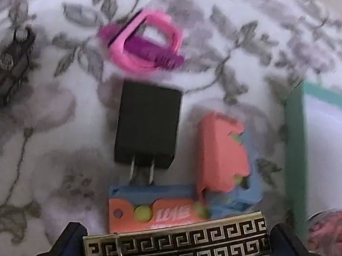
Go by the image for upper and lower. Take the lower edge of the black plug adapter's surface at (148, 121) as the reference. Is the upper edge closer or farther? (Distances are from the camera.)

farther

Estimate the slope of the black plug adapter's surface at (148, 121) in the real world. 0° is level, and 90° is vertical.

2 deg

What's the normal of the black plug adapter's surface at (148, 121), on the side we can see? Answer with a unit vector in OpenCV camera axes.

x=0.20, y=-0.41, z=-0.89

